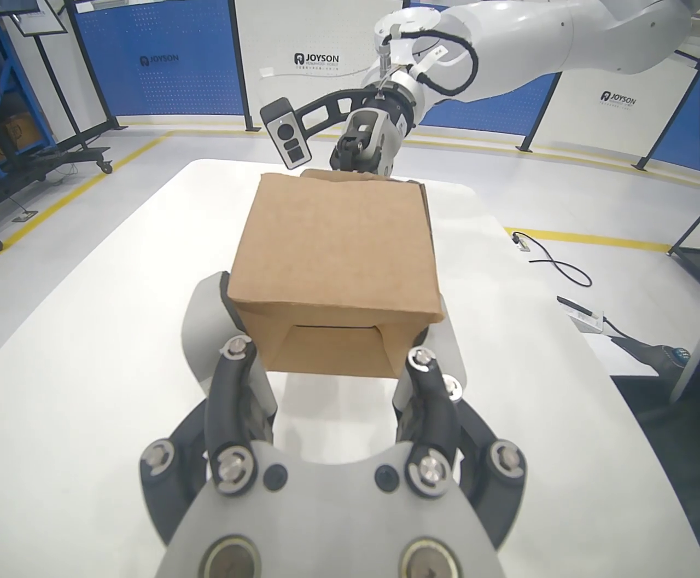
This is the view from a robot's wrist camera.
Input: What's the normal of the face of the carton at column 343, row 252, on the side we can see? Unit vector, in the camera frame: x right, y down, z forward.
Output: (0.06, -0.60, -0.80)
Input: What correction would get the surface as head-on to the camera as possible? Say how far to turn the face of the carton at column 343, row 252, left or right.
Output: turn it 3 degrees left
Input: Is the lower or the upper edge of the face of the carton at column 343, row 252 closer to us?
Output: lower
